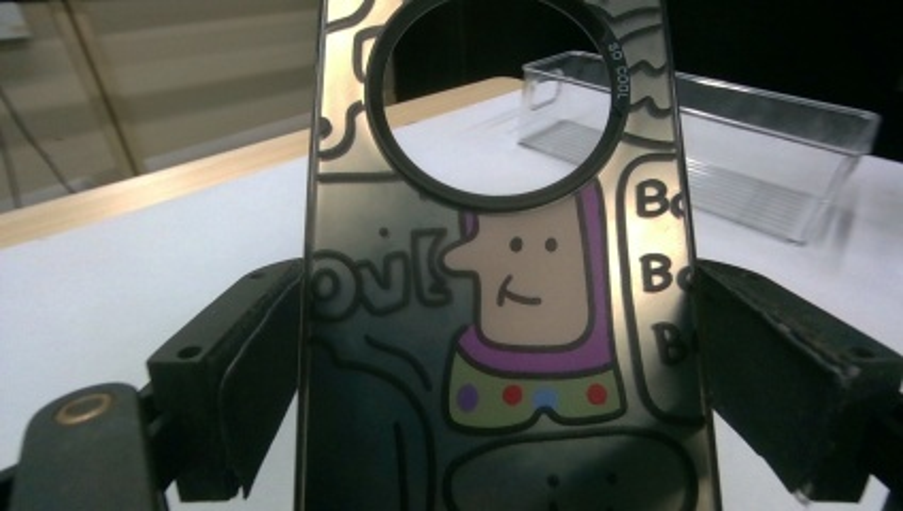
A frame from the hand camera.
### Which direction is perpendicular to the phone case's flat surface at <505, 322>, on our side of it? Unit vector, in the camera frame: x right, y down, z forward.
x=-0.01, y=-0.20, z=-0.98

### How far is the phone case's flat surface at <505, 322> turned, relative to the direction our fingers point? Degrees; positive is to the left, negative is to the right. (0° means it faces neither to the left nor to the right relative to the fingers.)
0

